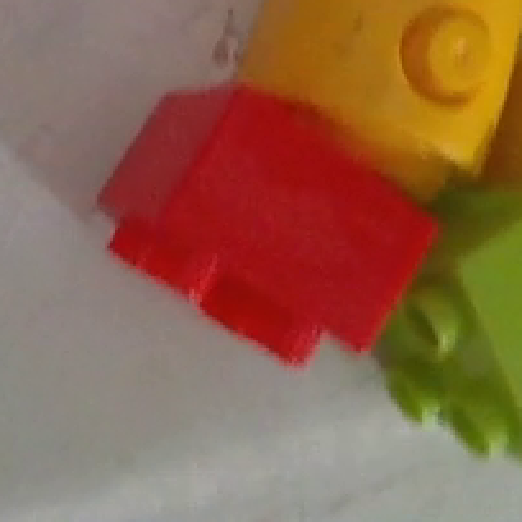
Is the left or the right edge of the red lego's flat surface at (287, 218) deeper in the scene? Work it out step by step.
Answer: Normal (right, down, forward): x=0.34, y=0.13, z=-0.93
Result: Right
